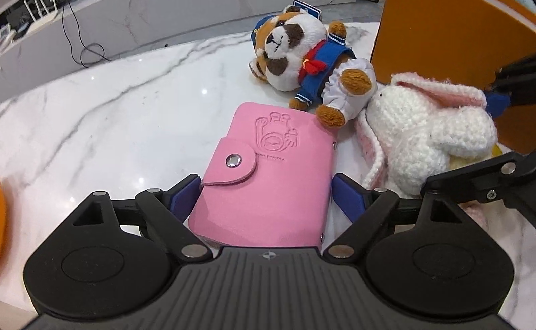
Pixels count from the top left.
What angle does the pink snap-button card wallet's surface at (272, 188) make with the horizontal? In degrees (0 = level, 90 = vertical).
3 degrees
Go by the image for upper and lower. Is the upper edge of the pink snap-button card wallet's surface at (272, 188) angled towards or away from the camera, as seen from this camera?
away from the camera
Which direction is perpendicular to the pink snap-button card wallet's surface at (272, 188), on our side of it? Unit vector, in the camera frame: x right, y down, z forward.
x=0.00, y=-0.49, z=-0.87
